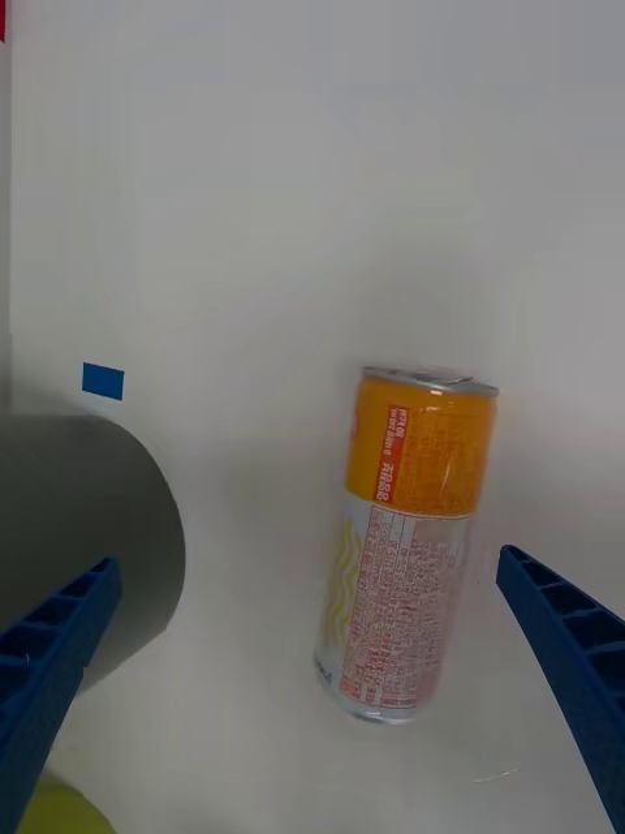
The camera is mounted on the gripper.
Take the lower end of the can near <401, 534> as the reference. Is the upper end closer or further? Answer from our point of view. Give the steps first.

Ends: upper <435, 367>; lower <364, 719>
Axis, lower to upper (right, down, forward): [0.16, -0.97, -0.16]
Result: Closer.

